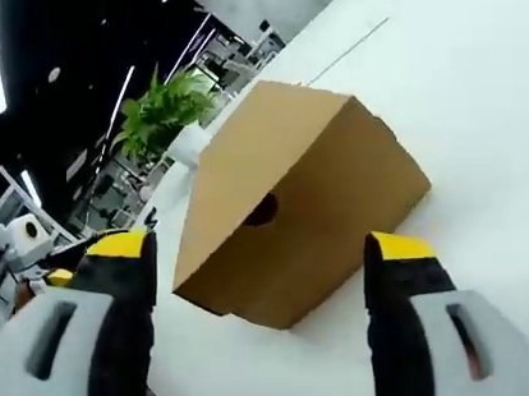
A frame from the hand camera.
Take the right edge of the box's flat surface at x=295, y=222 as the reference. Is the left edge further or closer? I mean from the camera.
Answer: Closer.
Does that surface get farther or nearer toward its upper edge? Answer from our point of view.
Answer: Nearer.
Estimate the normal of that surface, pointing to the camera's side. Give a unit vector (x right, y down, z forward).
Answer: x=0.18, y=0.45, z=-0.88
